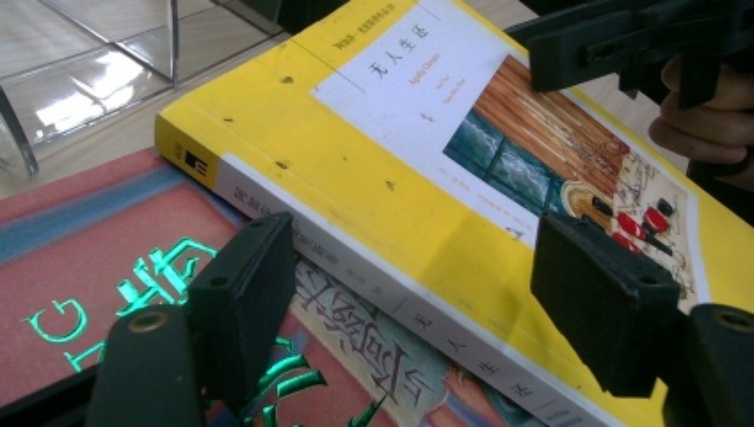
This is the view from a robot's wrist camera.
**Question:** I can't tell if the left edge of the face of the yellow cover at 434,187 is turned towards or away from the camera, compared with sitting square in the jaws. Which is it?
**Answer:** towards

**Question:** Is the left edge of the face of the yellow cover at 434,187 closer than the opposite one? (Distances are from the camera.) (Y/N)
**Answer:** Y

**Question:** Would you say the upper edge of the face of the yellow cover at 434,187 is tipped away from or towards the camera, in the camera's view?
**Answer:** away

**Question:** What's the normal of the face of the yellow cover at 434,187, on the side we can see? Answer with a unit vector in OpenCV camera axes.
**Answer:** (0.36, -0.51, -0.78)

